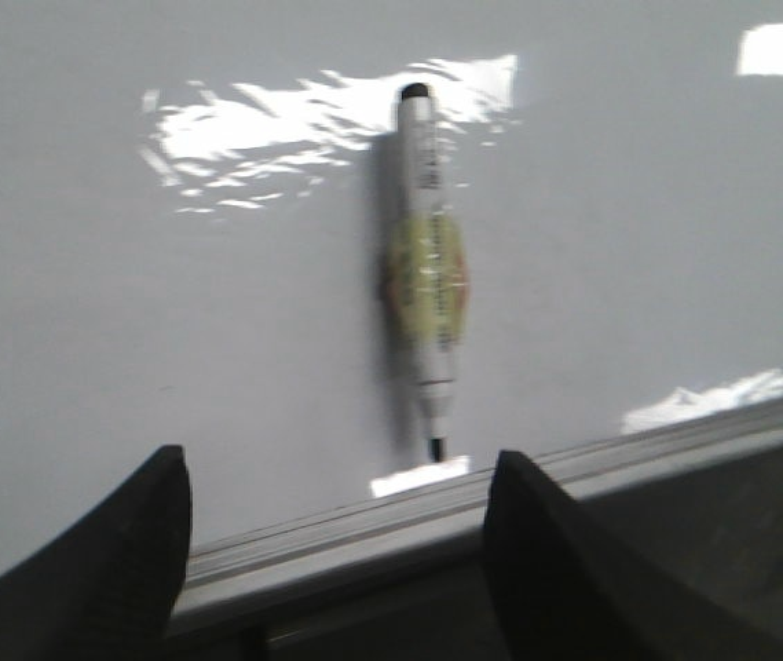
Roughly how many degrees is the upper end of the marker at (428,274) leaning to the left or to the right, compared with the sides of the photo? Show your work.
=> Ends: upper (413,83); lower (444,460)
Result: left by 5 deg
